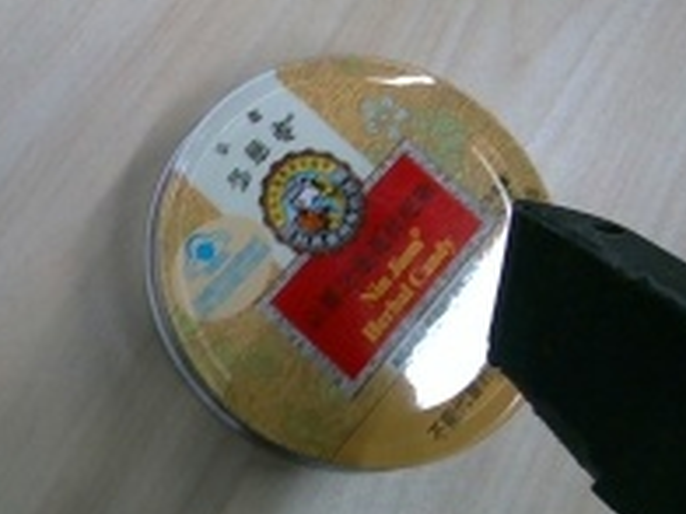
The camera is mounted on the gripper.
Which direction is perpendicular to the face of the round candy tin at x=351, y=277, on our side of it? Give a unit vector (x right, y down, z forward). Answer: x=0.33, y=-0.17, z=-0.93
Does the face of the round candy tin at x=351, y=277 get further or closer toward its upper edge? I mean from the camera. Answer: Further.
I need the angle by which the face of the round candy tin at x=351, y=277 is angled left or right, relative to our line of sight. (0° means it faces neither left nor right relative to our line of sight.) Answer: 20° right.
